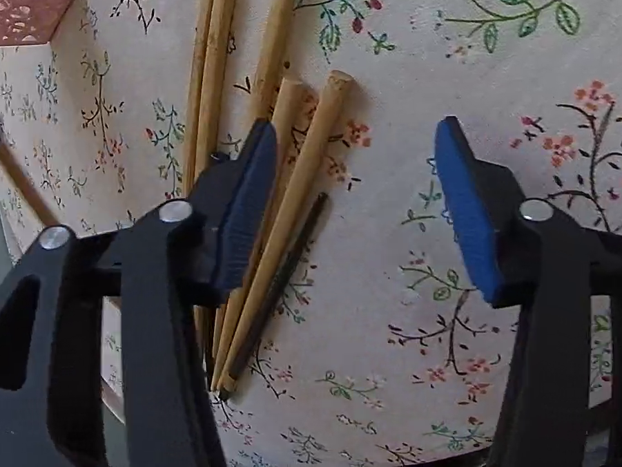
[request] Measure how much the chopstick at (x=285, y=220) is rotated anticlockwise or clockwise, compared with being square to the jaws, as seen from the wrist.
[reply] Clockwise by 21 degrees.
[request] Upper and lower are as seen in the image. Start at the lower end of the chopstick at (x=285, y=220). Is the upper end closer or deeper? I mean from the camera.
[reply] Closer.
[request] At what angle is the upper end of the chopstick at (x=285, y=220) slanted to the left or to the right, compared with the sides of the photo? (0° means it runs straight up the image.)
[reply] To the right by 21 degrees.
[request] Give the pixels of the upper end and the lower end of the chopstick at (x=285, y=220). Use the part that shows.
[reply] (x=343, y=72) and (x=229, y=364)
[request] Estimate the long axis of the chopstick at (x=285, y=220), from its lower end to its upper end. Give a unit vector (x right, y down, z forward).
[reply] x=0.31, y=-0.74, z=-0.60
